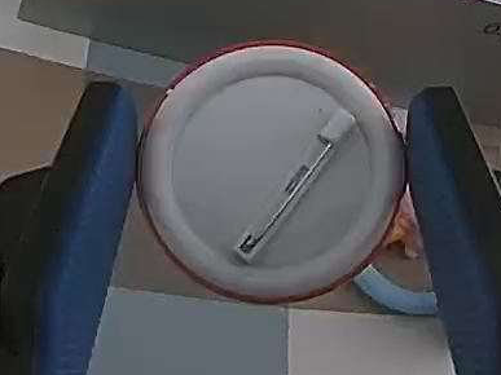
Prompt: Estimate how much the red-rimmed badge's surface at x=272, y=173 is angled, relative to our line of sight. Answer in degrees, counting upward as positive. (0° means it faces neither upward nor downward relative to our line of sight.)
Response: 2

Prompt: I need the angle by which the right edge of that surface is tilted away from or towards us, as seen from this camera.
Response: Towards by 4 degrees.

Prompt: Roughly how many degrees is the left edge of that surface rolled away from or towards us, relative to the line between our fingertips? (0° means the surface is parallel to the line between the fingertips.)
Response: Away by 5 degrees.

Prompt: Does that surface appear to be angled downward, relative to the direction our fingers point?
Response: No.

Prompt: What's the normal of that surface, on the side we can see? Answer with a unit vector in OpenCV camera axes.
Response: (-0.10, -0.03, -0.99)

